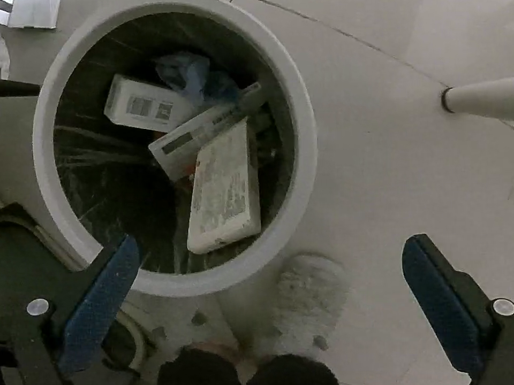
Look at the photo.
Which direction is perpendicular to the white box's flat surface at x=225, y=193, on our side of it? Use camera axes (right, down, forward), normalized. x=-0.55, y=-0.44, z=-0.70
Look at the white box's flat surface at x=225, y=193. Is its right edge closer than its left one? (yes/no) yes
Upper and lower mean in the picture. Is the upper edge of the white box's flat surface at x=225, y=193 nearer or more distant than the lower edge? more distant
